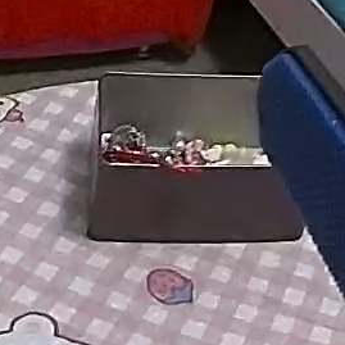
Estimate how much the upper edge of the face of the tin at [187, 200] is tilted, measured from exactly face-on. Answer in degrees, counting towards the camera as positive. 45
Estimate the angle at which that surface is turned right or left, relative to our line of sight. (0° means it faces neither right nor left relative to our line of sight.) right by 7°
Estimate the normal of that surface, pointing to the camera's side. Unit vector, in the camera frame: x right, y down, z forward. [0.08, 0.68, -0.73]
